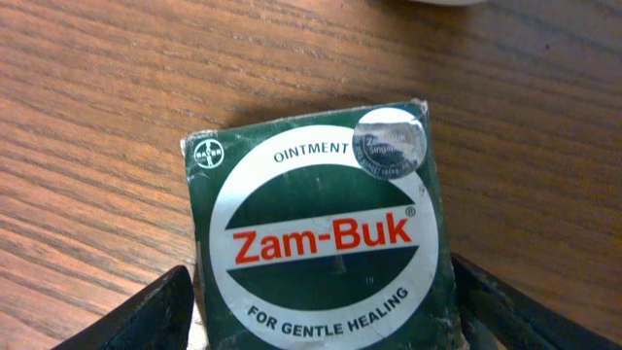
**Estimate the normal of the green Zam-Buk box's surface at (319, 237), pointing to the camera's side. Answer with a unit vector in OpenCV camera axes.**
x=-0.03, y=-0.07, z=-1.00

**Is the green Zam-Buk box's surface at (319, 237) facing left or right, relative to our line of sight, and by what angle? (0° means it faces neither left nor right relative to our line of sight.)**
0°

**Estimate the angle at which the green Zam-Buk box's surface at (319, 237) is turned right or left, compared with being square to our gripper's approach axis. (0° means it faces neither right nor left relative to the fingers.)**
left by 2°

